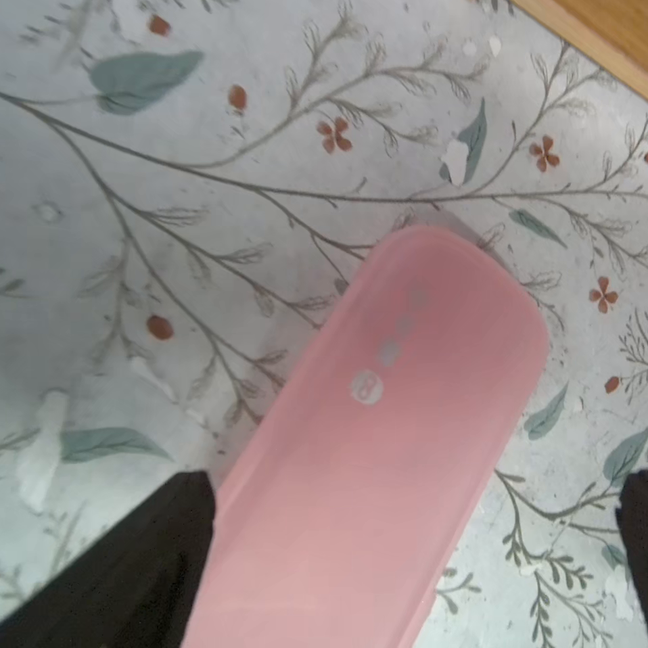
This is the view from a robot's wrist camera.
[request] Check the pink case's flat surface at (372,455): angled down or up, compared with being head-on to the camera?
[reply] Down
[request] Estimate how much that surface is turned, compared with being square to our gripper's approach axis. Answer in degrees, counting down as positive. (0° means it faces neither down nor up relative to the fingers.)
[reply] -28
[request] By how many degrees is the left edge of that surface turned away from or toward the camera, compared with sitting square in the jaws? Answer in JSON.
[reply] {"direction": "toward", "degrees": 21}
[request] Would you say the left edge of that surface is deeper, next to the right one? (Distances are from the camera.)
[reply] No
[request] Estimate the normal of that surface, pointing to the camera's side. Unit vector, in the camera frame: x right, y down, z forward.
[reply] [0.14, 0.14, -0.98]
